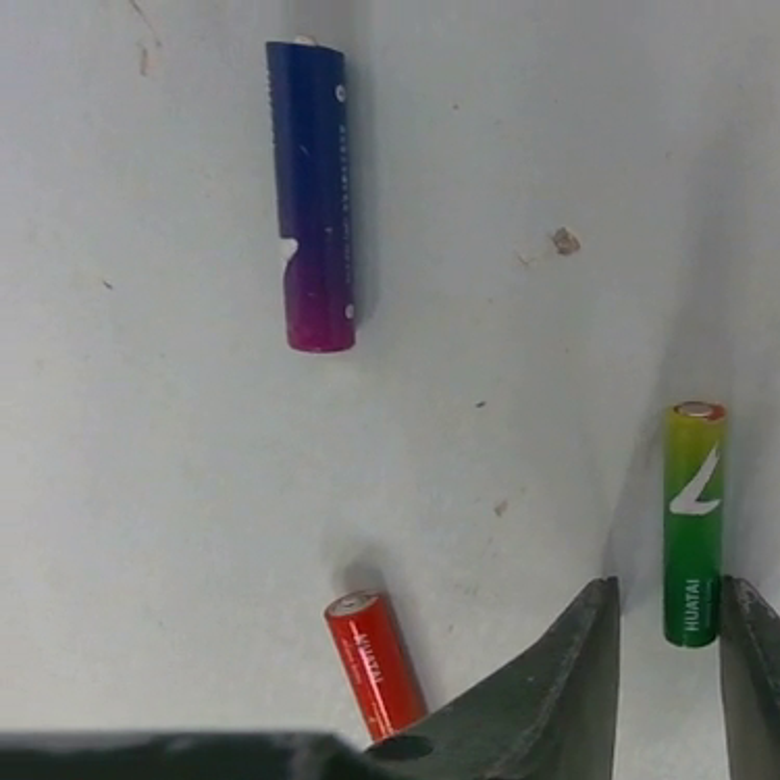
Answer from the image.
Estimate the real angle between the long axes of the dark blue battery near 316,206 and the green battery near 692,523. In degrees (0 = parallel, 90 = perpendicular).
5 degrees.

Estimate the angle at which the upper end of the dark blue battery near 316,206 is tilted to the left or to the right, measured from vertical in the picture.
4 degrees left.

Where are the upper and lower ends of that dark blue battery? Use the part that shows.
306,43 and 325,352

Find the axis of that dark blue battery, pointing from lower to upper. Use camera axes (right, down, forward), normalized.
x=-0.01, y=-0.96, z=-0.26

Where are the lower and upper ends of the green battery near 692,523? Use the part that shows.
690,646 and 694,402

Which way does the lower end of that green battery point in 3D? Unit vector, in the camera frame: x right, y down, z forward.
x=0.09, y=0.97, z=0.22

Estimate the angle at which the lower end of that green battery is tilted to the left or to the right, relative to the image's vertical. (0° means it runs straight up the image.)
1 degree left.

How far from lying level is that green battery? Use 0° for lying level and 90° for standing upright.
1 degree.

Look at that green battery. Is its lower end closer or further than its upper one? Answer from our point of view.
Further.

